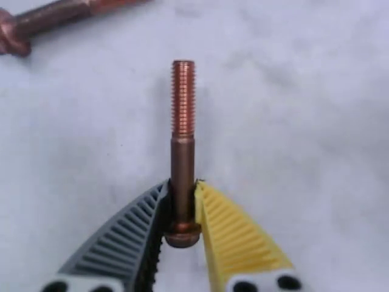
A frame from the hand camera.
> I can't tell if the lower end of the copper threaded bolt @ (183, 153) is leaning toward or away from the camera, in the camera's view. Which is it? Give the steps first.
Ends: lower (182, 247); upper (183, 60)
Axis, upper to lower (right, down, forward): [-0.01, 0.98, 0.20]
Result: Away.
